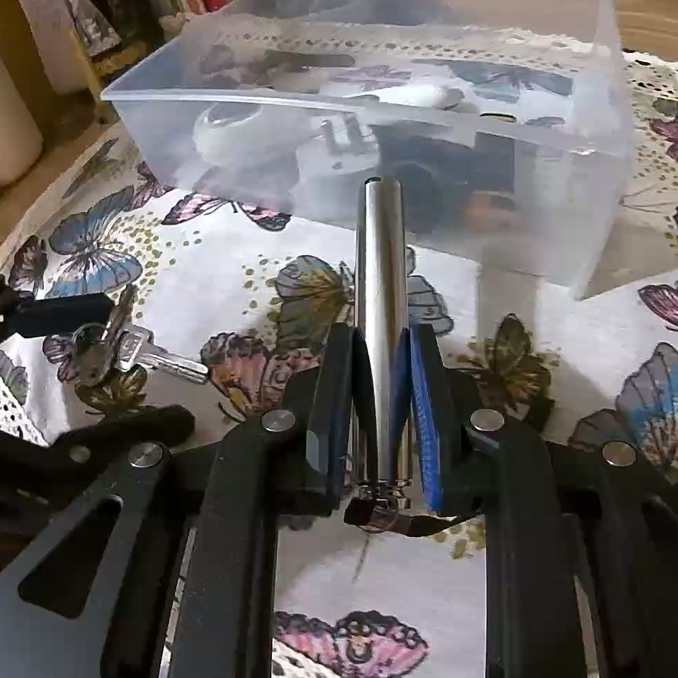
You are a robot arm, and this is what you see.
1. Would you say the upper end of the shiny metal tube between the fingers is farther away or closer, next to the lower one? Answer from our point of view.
farther away
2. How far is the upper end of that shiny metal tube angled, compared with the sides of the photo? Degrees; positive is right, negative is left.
-2
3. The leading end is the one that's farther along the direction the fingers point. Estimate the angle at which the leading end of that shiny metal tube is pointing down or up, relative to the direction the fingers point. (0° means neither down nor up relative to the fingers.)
up by 39°
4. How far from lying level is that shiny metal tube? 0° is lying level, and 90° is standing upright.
6°
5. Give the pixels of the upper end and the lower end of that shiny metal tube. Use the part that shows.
378,178 and 389,499
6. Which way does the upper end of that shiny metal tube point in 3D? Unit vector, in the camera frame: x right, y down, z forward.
x=0.02, y=-0.93, z=0.37
